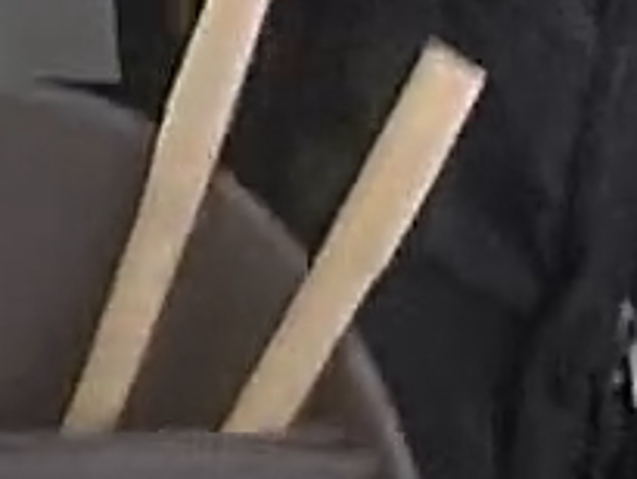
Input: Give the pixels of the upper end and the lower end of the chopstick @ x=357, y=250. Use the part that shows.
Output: x=463, y=55 and x=245, y=443
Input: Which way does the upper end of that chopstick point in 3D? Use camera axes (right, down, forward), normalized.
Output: x=0.51, y=-0.82, z=-0.27
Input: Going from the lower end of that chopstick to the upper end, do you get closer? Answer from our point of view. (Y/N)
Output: Y
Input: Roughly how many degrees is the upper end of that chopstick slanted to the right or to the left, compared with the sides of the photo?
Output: Right by 29°.
